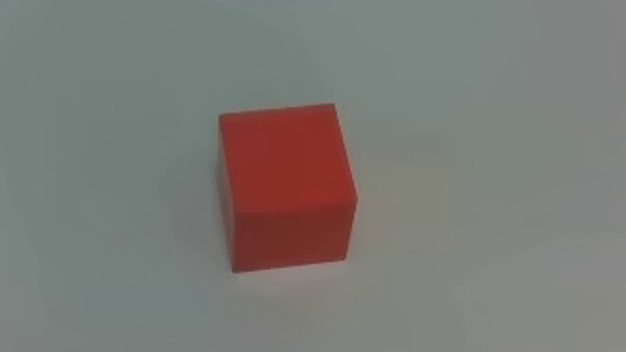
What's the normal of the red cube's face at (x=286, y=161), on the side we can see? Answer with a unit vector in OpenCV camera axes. x=0.03, y=-0.56, z=-0.83
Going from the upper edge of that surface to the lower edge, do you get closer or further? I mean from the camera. closer
